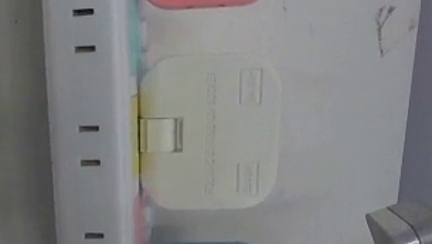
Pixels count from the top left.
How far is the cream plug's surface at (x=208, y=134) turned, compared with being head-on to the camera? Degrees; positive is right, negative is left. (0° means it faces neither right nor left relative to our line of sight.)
8

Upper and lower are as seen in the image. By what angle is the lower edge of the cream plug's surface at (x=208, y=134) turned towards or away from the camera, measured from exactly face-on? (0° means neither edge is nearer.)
6° away

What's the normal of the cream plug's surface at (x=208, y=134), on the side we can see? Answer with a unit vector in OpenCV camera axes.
(0.15, 0.08, -0.99)

